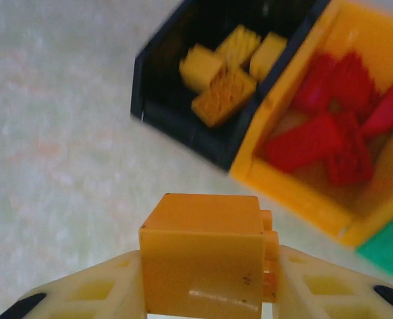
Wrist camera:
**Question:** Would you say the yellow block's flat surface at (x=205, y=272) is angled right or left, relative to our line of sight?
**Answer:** left

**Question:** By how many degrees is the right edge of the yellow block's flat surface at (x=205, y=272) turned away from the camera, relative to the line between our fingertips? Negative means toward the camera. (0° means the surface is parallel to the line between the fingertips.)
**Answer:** -7

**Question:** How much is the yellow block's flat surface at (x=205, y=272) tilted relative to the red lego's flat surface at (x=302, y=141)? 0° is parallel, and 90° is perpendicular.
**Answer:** 28 degrees

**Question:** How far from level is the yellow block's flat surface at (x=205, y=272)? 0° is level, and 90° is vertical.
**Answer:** 30 degrees

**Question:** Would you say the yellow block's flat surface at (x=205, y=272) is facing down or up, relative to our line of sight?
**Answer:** down

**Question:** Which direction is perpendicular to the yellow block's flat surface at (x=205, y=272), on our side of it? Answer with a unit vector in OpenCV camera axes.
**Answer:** (-0.15, 0.24, -0.96)

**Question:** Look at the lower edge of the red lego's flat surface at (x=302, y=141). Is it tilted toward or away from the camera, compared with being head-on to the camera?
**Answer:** toward the camera

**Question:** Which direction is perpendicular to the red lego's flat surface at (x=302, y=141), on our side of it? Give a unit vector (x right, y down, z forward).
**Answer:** (-0.45, -0.14, -0.88)

